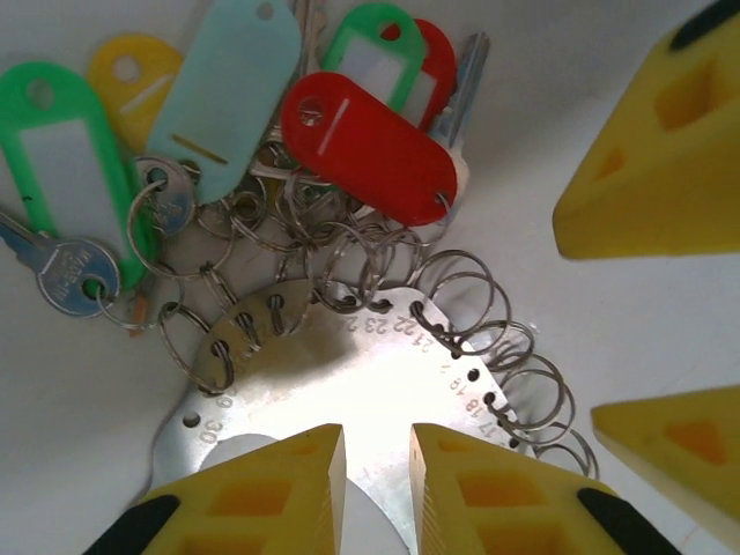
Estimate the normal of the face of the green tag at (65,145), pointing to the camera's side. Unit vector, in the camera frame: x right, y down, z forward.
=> (0.16, 0.18, -0.97)
